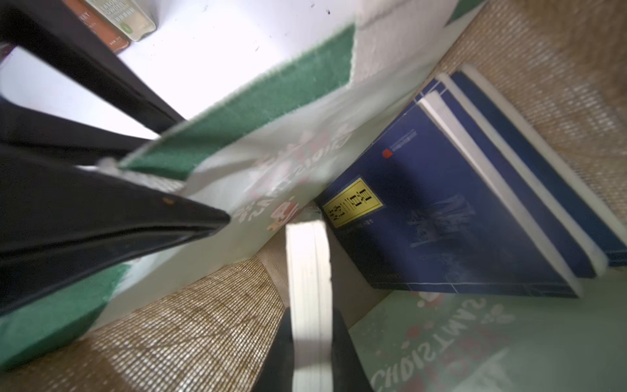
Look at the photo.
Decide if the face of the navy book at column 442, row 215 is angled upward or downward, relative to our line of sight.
Downward
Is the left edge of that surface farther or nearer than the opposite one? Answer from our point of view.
Farther
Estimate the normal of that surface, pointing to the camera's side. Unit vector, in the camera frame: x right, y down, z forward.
x=-0.66, y=0.54, z=-0.52
